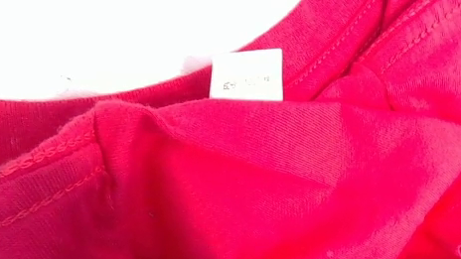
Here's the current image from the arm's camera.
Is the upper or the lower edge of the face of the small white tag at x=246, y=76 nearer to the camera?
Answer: the lower edge
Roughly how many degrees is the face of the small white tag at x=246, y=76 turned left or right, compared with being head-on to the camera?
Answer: 13° right
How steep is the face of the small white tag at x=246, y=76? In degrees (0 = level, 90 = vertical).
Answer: 15°
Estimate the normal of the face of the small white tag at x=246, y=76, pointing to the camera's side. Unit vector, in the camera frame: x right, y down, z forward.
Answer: [0.17, -0.15, -0.97]
